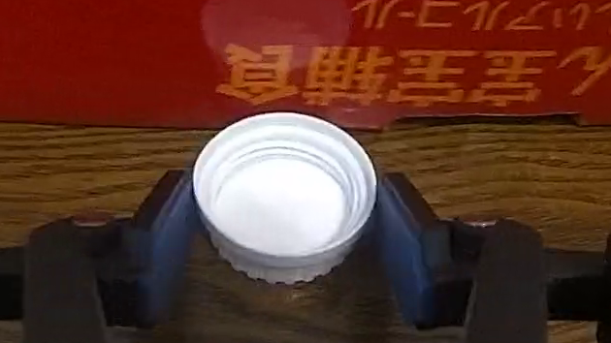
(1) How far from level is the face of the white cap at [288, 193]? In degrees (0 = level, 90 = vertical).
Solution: 13 deg.
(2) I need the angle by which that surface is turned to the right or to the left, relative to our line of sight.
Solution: To the right by 2 deg.
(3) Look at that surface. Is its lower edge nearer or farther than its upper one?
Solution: Nearer.
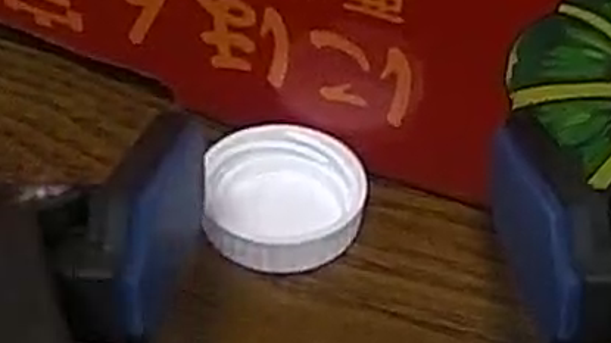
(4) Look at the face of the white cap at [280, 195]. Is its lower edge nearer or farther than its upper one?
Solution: Nearer.
